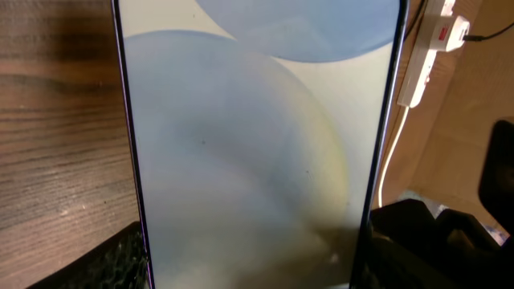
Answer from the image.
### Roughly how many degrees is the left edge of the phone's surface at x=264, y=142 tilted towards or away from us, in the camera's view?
0 deg

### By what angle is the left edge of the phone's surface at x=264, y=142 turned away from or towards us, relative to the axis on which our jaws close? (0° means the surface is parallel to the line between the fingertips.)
Away by 2 deg

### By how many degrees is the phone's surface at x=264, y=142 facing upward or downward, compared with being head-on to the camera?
Down by 19 deg

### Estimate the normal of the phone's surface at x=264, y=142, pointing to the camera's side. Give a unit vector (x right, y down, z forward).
[-0.03, 0.34, -0.94]

